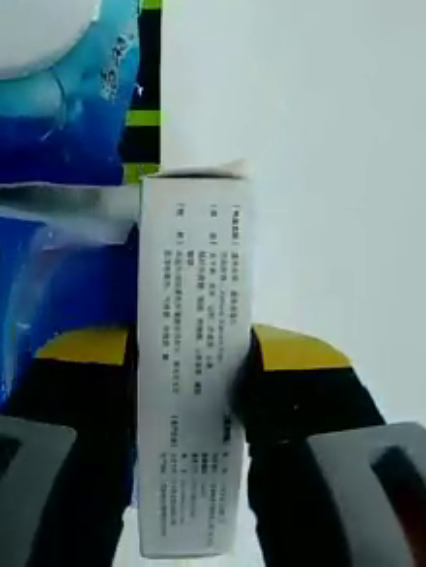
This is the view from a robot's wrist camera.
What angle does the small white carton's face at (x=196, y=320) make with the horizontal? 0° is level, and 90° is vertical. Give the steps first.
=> Normal (right, down, forward): x=0.11, y=0.03, z=-0.99
Up: x=0.24, y=0.25, z=-0.94
Result: 15 degrees
